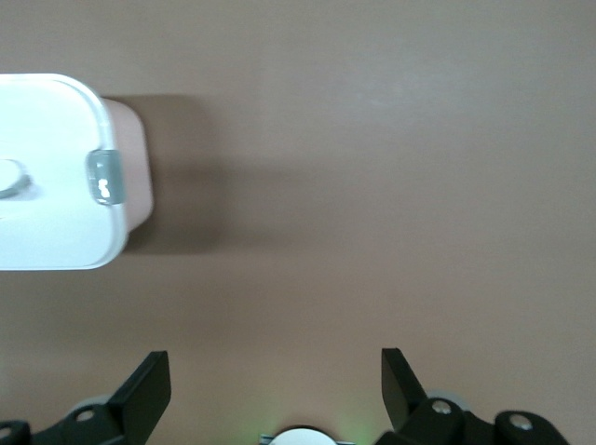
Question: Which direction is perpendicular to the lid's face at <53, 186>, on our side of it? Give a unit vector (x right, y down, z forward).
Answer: (-0.06, 0.26, -0.96)

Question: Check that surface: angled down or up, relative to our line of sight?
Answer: down

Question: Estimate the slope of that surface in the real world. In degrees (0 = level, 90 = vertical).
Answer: 2°

